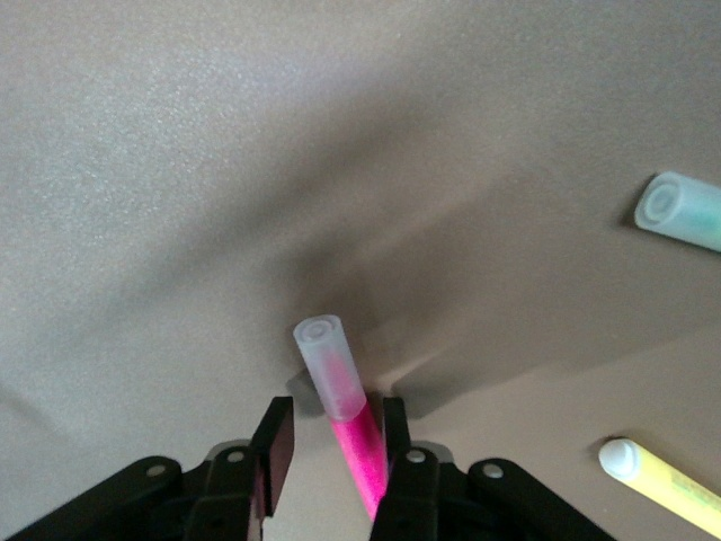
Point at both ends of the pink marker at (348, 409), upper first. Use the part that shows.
(316, 315) and (384, 513)
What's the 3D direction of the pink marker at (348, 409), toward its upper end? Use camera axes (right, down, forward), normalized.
[-0.24, -0.87, -0.43]
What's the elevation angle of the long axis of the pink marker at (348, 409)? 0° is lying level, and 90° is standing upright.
3 degrees
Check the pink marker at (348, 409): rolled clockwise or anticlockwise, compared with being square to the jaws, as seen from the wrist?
Anticlockwise
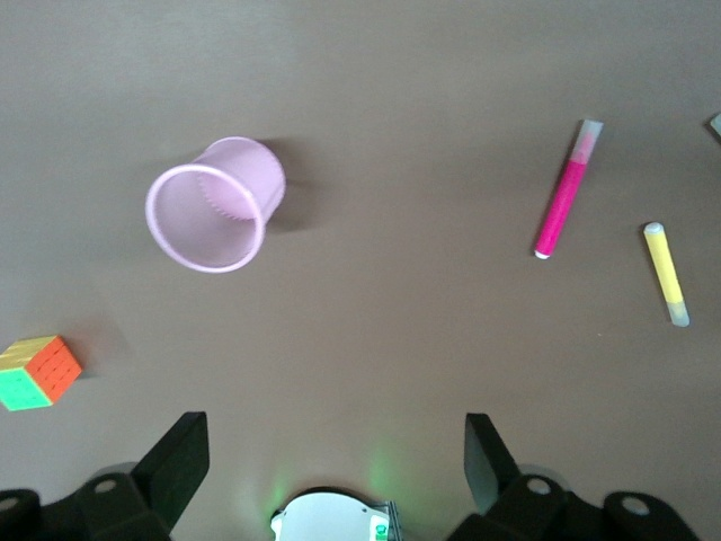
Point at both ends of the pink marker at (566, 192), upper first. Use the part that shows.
(594, 120) and (540, 258)
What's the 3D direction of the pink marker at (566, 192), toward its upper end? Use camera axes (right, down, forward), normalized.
[0.14, -0.86, -0.50]
